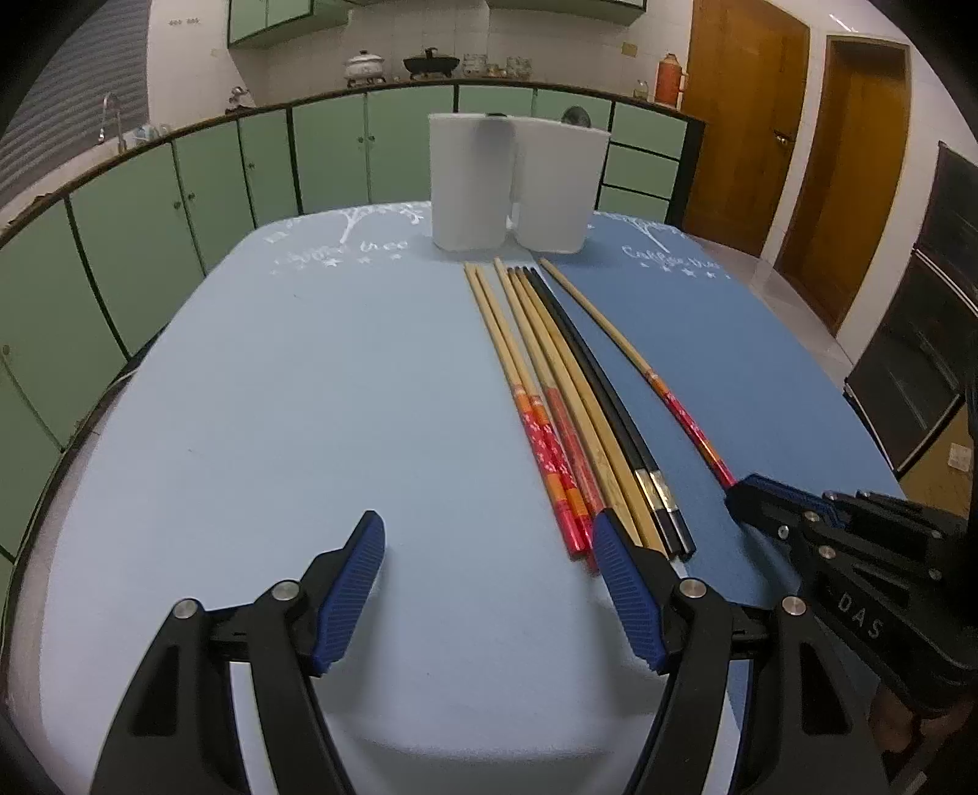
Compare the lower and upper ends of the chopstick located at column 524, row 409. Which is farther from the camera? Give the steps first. Ends: lower column 578, row 556; upper column 467, row 263
Axis, upper to lower (right, down, forward): (0.21, 0.69, -0.70)
Result: upper
